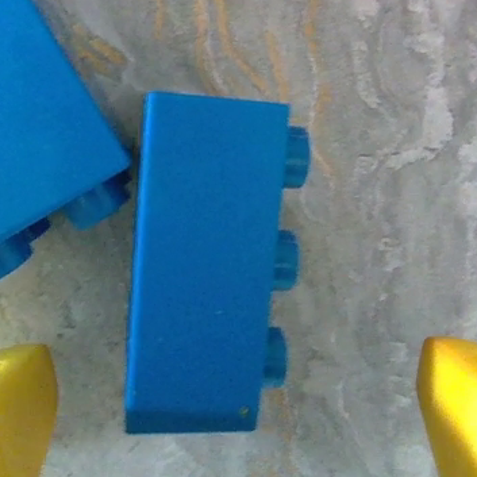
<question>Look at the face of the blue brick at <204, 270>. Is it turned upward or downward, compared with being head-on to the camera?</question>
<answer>downward</answer>
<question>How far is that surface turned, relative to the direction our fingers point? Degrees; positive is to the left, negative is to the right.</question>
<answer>-11</answer>
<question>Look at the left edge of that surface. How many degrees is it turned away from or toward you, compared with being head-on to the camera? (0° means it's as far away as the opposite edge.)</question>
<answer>toward me by 8 degrees</answer>
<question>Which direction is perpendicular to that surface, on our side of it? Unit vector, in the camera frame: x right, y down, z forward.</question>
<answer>(0.19, 0.26, -0.95)</answer>
